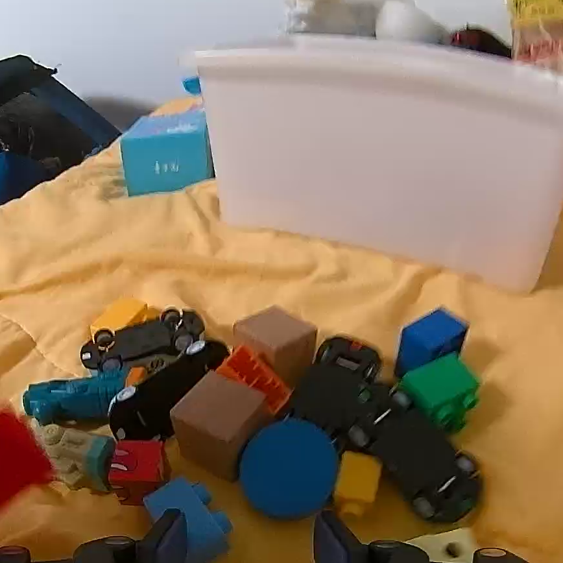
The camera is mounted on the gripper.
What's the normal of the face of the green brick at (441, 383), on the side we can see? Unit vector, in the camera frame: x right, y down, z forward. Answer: (0.01, -0.78, -0.62)
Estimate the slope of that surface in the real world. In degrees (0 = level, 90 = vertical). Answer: 7°
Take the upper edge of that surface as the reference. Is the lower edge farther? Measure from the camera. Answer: nope
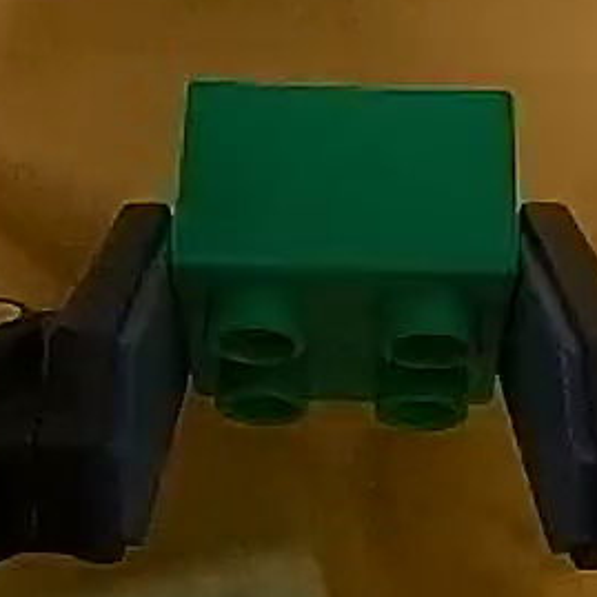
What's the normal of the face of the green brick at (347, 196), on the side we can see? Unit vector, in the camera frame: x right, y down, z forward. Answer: (0.01, -0.51, -0.86)
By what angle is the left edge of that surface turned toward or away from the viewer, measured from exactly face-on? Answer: 2° toward the viewer
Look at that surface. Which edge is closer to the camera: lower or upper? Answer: the lower edge
